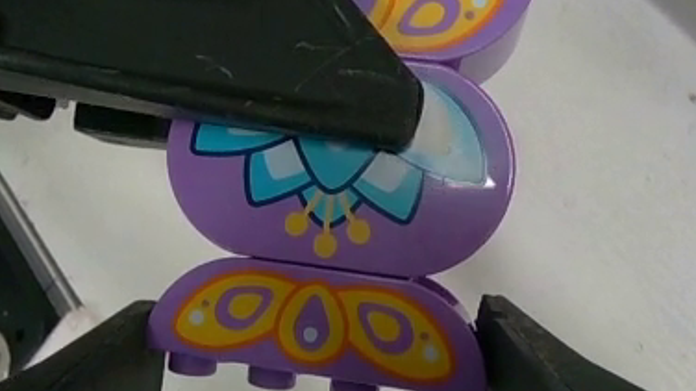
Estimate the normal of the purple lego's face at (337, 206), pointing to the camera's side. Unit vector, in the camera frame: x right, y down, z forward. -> [-0.12, 0.03, -0.99]
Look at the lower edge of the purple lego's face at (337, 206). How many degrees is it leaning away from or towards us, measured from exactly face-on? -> away from us by 3 deg
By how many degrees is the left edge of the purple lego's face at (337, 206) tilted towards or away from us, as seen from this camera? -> away from us by 8 deg
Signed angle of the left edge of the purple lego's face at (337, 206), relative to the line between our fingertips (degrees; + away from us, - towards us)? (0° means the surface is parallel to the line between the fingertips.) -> 7
